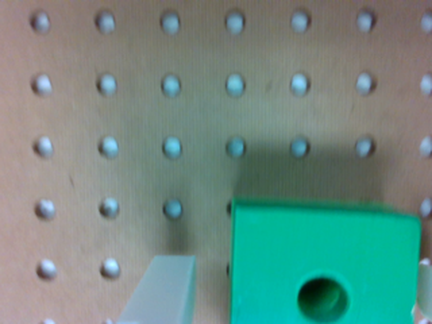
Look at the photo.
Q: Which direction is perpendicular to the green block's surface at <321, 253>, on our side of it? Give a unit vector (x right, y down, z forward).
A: [-0.01, 0.03, -1.00]
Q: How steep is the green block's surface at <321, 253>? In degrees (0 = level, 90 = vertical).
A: 0 degrees
